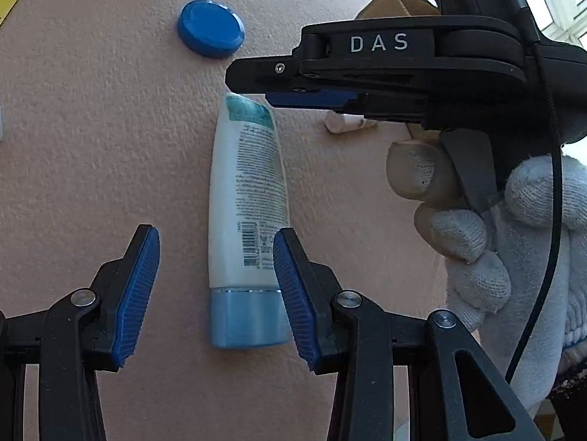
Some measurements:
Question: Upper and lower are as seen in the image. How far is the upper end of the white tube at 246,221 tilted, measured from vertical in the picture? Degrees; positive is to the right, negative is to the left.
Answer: 2

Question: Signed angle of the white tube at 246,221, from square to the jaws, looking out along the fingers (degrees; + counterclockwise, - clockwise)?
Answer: -5

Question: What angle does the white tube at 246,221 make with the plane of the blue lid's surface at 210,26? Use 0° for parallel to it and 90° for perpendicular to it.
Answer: 3 deg

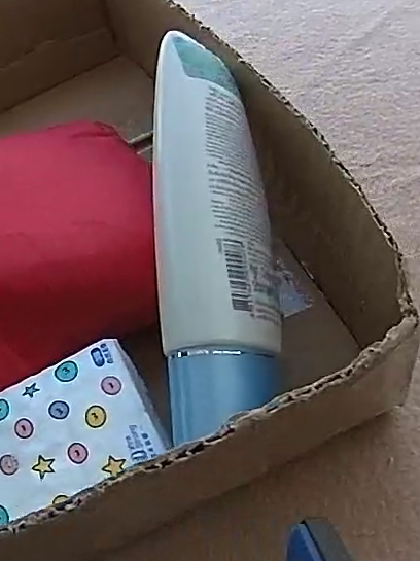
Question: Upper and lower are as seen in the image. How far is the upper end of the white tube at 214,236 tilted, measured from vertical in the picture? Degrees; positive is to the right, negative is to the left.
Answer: -5

